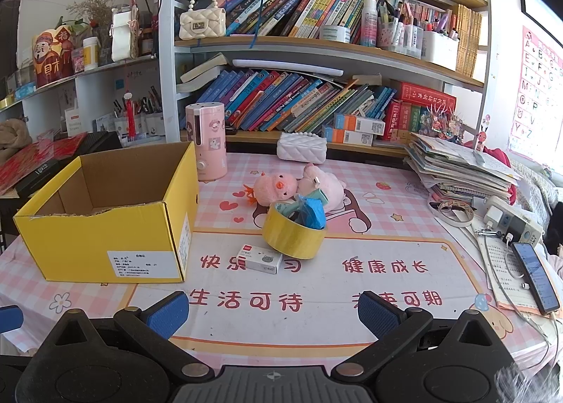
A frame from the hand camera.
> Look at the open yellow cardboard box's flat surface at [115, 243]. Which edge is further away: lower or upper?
The lower edge.
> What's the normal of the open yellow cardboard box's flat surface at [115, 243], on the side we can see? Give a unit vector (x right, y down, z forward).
[0.17, 0.50, -0.85]
